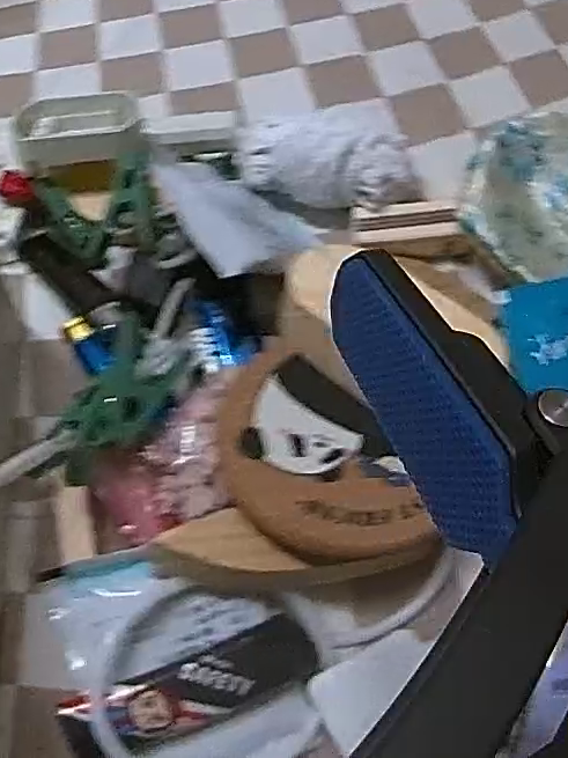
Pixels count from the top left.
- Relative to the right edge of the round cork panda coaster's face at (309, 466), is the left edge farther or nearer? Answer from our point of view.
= nearer
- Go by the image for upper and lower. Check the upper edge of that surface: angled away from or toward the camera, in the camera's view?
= away
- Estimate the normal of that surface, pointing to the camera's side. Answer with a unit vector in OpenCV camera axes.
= (0.15, -0.62, -0.77)
